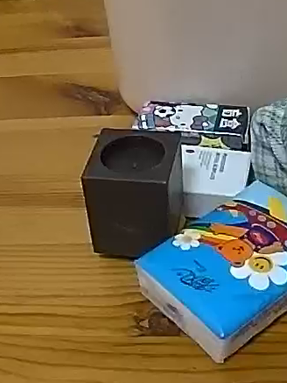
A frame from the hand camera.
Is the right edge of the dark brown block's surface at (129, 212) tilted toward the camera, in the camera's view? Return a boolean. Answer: True
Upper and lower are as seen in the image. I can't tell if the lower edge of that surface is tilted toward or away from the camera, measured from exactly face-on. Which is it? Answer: Away from the camera.
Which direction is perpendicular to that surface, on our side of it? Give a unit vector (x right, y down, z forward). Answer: [-0.23, 0.64, -0.73]
